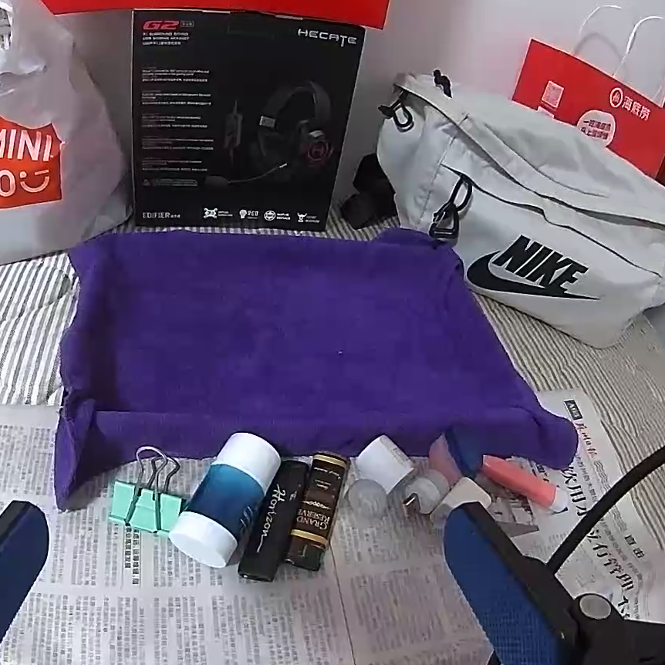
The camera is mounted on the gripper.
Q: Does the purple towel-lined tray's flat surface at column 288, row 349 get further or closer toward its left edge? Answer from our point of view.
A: Closer
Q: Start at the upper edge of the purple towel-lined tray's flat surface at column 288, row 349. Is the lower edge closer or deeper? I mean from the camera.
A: Closer
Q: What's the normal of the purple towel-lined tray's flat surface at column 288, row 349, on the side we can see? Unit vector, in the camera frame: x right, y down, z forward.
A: x=0.21, y=-0.72, z=-0.66
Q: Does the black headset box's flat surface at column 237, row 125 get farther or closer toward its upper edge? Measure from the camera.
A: Closer
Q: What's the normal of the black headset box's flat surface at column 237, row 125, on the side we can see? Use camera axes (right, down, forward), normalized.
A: x=0.21, y=0.70, z=-0.69
